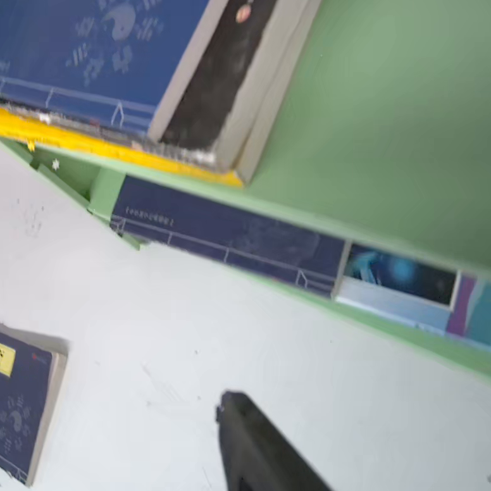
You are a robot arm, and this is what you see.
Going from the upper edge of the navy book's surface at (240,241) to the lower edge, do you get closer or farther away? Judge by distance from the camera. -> closer
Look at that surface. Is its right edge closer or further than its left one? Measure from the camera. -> closer
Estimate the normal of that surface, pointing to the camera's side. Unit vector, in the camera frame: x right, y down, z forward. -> x=-0.31, y=-0.33, z=-0.89
